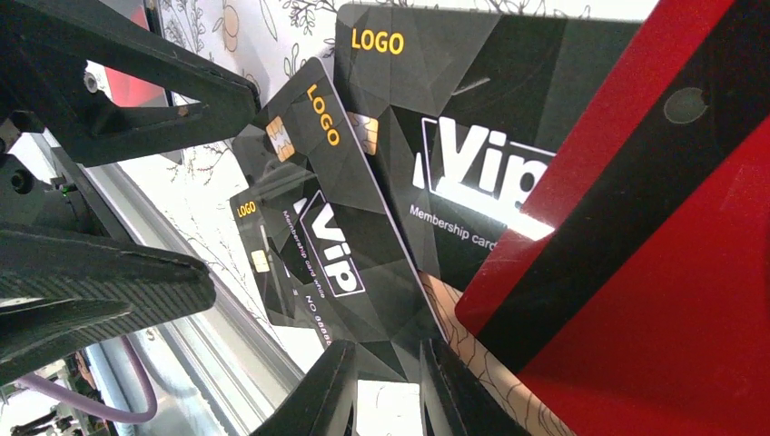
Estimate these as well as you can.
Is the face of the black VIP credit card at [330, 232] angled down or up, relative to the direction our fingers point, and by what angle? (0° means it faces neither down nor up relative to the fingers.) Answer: 3 deg up.
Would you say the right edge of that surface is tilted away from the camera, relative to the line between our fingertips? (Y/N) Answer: N
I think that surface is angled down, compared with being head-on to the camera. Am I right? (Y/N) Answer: Y
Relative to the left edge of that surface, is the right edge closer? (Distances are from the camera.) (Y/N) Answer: Y
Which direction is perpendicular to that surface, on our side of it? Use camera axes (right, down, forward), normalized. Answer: (-0.68, 0.28, -0.68)
